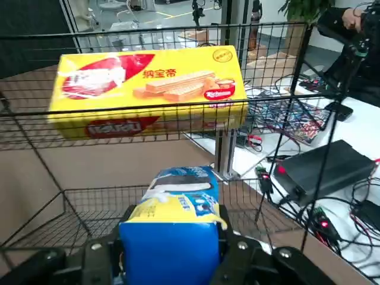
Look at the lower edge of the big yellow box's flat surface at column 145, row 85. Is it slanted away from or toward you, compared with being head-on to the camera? toward
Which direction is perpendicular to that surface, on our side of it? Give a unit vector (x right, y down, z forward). (-0.03, -0.49, -0.87)
